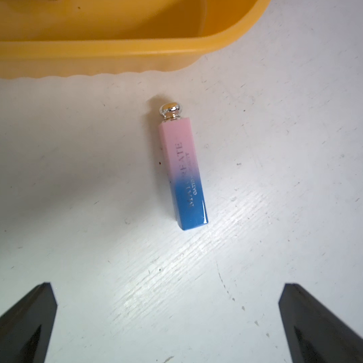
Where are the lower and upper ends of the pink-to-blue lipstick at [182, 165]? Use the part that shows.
[195, 228] and [169, 103]
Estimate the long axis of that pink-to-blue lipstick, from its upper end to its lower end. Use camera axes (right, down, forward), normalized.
(0.21, 0.96, 0.16)
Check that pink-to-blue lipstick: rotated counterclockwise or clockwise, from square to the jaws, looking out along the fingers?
CCW
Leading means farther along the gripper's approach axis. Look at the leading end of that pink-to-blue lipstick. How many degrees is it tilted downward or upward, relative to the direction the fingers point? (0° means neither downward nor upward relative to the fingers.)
Up by 69°
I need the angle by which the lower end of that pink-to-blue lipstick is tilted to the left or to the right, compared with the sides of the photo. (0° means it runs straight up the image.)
Right by 12°
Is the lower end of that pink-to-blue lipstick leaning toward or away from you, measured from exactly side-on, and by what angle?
Away by 6°
